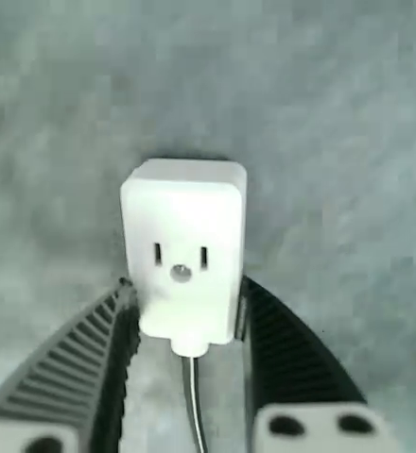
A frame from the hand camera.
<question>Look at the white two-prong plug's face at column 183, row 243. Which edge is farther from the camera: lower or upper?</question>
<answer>The lower edge.</answer>
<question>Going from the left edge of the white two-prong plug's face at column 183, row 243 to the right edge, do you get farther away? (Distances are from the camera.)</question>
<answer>No.</answer>
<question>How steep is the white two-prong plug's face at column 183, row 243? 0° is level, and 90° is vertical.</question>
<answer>9°.</answer>
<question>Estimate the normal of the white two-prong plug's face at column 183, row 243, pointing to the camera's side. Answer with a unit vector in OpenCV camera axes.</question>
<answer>(-0.11, 0.48, -0.87)</answer>
